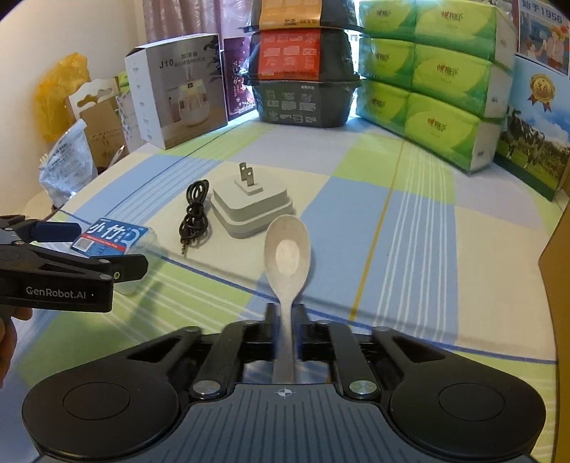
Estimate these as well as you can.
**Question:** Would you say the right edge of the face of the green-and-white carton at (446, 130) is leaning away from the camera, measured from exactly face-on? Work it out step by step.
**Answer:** Normal (right, down, forward): (-0.91, 0.27, -0.32)
Result: nope

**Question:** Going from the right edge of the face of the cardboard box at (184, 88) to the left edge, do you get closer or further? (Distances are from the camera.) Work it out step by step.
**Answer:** Normal (right, down, forward): (0.72, 0.45, -0.54)
Result: closer

